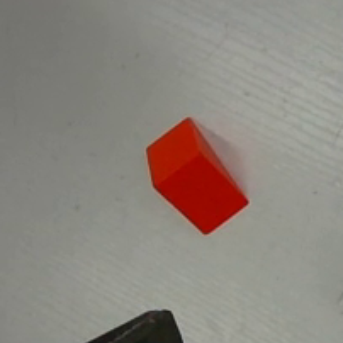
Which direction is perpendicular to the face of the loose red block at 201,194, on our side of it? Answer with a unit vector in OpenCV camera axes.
x=0.11, y=0.48, z=-0.87
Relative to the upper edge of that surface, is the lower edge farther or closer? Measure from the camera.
Farther.
